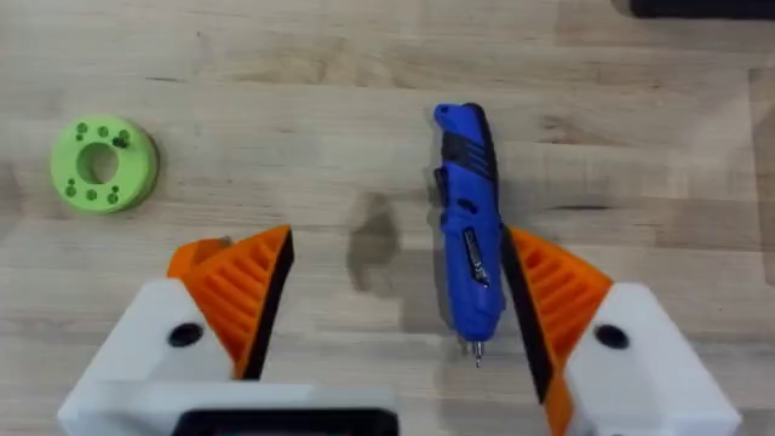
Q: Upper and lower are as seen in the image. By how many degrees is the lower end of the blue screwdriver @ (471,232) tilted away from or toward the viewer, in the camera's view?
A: 1 degree toward the viewer
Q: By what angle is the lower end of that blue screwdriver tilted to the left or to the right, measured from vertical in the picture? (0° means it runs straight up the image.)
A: 3 degrees to the right
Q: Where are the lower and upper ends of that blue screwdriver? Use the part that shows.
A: (479,367) and (464,101)
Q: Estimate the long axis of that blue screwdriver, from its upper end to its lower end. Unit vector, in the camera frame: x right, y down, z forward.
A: x=0.04, y=1.00, z=-0.05
